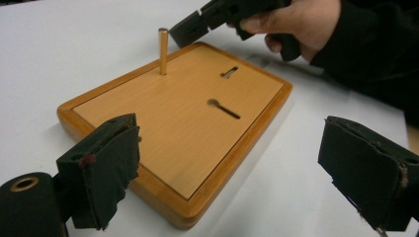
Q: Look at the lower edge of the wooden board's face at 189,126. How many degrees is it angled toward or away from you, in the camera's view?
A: toward by 43°
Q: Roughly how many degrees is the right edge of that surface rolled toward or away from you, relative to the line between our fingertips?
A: away by 9°
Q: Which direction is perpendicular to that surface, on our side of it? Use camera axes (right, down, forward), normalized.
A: [0.15, -0.70, -0.69]
